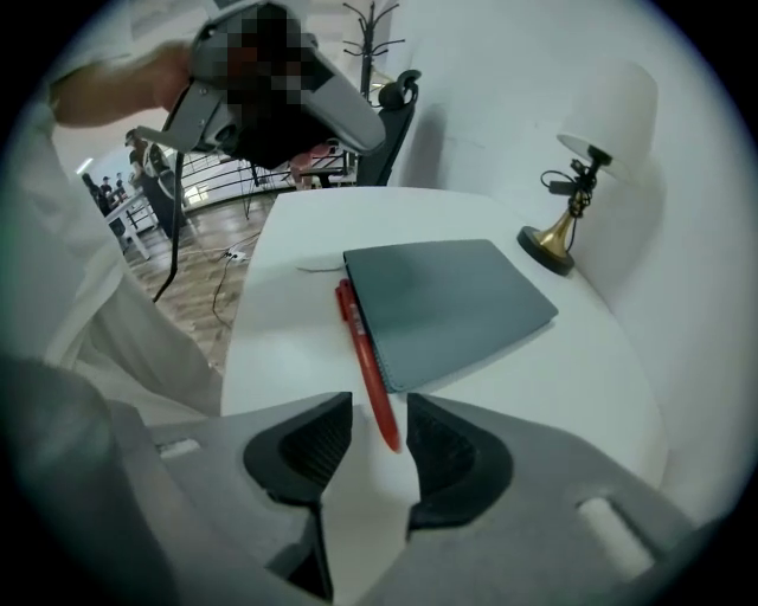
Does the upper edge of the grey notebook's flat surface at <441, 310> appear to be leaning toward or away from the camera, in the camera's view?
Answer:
away
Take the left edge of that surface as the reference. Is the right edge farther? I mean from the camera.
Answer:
yep
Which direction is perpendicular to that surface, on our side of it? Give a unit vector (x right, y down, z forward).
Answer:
x=0.07, y=-0.61, z=-0.79
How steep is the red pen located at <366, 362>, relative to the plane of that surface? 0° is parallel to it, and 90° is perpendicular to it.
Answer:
0°
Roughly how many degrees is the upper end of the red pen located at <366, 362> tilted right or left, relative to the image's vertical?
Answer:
19° left
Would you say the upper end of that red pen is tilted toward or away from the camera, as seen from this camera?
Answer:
away
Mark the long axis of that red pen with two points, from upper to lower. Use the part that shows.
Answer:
<340, 280> and <398, 451>
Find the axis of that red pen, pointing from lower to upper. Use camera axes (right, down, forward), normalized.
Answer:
x=-0.33, y=-0.76, z=0.56
